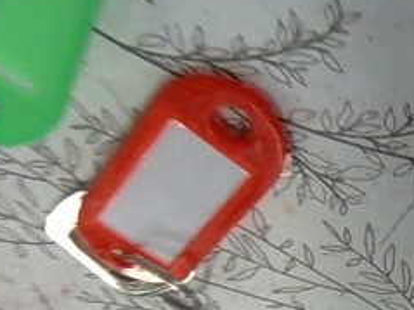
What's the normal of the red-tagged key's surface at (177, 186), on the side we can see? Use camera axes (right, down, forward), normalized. x=-0.28, y=0.53, z=-0.80
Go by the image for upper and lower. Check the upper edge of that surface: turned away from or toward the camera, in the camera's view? toward
